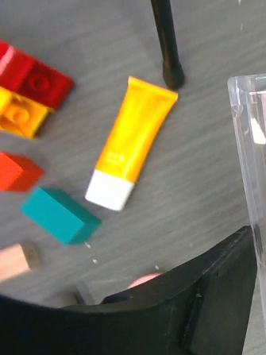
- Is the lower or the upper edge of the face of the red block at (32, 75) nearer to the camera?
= upper
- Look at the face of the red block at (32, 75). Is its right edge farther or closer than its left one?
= farther
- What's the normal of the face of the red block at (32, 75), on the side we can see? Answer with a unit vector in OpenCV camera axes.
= [0.68, 0.45, -0.58]
